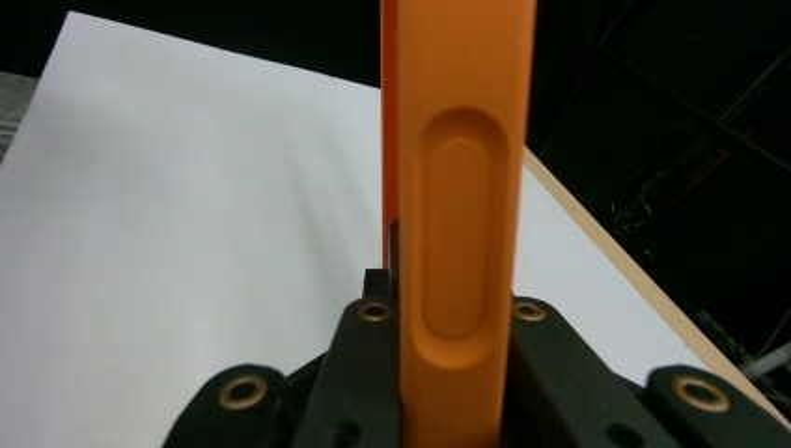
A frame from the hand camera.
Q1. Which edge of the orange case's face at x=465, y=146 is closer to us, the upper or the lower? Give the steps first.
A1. Normal (right, down, forward): (-0.03, 0.37, -0.93)
Result: Upper.

